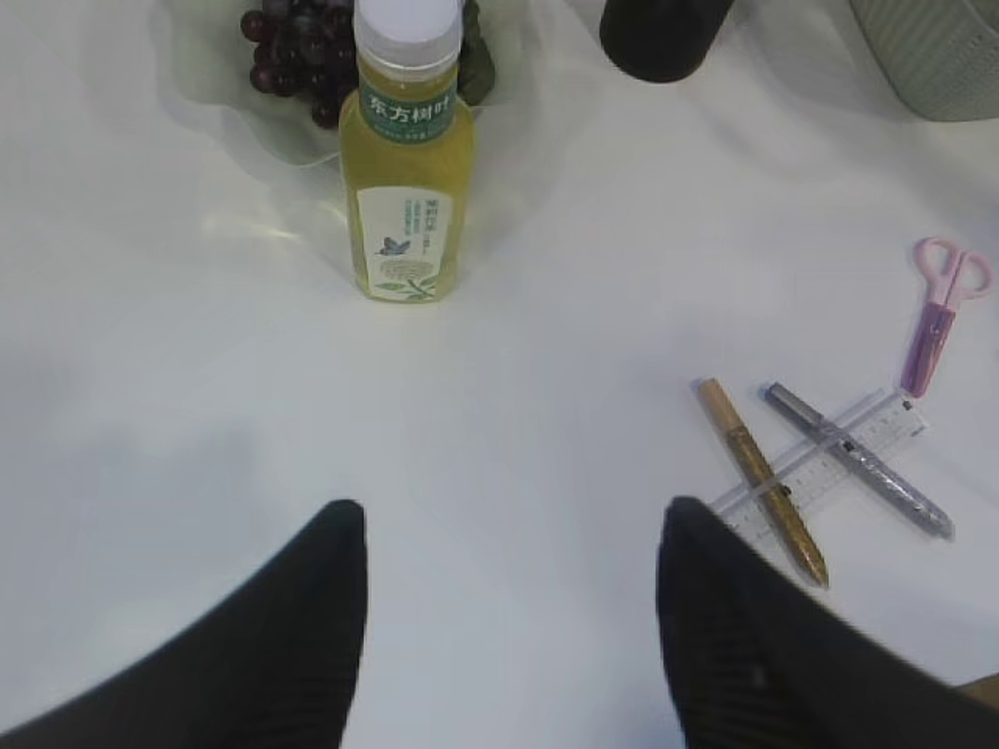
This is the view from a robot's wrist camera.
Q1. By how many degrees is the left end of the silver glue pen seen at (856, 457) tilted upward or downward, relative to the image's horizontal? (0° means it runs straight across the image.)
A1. up by 40 degrees

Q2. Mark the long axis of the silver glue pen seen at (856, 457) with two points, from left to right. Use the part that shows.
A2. (769, 386) and (952, 537)

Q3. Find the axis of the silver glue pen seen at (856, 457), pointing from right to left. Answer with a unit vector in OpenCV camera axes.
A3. [-0.74, -0.66, 0.14]

